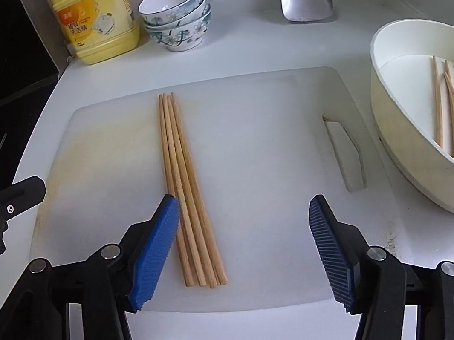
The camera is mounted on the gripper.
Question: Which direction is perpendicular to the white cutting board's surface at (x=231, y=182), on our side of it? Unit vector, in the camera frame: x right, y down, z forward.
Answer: x=-0.16, y=-0.52, z=-0.84

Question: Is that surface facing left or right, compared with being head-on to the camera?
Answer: left

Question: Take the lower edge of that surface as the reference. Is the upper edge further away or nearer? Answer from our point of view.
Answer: further away

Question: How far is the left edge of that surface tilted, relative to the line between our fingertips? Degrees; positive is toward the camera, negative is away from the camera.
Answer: -7

